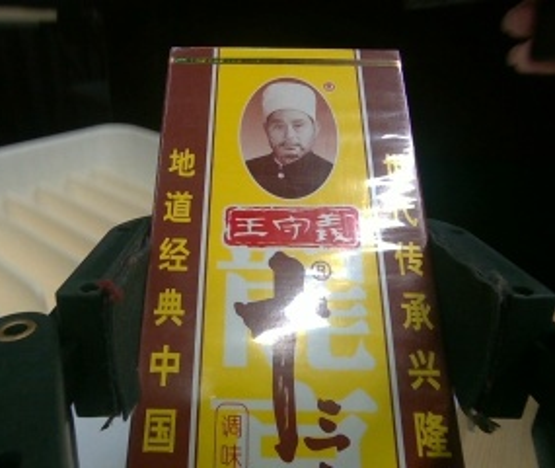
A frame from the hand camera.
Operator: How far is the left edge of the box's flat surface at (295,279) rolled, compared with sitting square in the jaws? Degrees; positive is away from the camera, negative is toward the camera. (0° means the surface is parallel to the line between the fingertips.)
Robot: 1
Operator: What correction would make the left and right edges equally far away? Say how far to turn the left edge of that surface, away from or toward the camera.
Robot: turn it away from the camera by 6 degrees
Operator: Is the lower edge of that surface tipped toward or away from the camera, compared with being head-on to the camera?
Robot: toward
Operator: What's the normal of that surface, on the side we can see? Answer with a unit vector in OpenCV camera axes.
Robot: x=0.06, y=-0.40, z=-0.91
